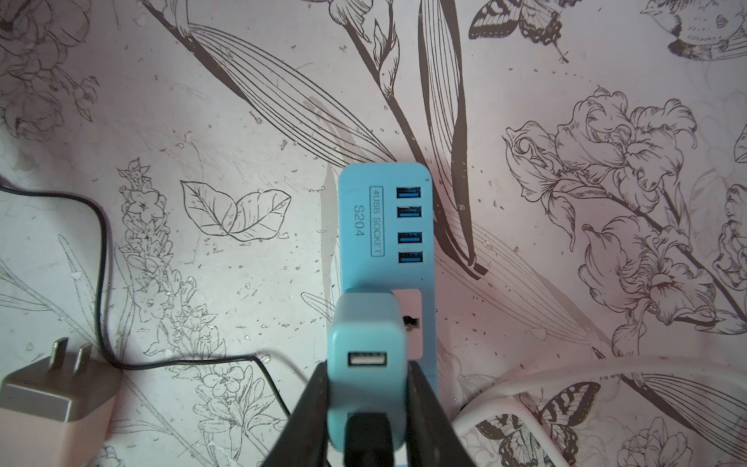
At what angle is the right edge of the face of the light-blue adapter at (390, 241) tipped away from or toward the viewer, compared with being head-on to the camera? 9 degrees away
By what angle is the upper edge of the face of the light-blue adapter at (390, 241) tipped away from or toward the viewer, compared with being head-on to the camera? 1 degree toward
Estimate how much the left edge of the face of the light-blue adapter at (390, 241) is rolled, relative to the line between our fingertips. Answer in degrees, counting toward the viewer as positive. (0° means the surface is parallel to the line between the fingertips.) 4
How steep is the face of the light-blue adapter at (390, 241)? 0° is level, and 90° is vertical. 1 degree
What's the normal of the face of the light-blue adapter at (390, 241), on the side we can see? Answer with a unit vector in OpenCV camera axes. x=0.09, y=0.00, z=-1.00
